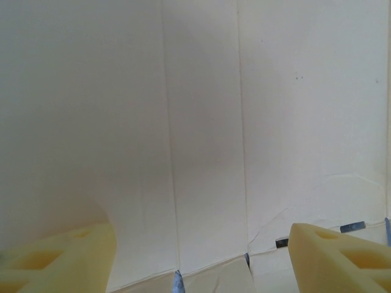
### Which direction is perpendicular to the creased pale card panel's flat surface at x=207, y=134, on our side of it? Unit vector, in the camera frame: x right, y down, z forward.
(0.44, 0.05, -0.90)

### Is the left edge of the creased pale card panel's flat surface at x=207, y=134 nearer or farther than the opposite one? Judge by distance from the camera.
nearer

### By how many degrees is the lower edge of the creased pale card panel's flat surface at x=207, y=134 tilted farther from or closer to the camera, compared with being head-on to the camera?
farther by 1 degree

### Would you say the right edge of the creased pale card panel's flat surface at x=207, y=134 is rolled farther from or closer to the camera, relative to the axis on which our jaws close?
farther

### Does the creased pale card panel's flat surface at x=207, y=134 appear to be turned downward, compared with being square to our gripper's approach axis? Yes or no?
no

